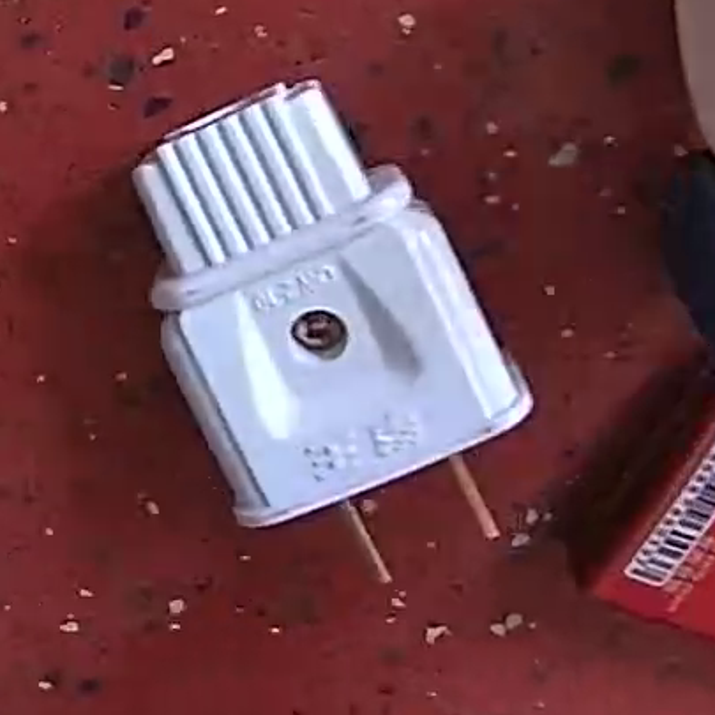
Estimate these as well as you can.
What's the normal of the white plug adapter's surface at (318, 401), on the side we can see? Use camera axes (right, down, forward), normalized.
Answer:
x=0.19, y=0.30, z=-0.93
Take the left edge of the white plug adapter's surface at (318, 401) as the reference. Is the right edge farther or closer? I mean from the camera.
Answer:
farther
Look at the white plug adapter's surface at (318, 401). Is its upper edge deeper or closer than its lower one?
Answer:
closer
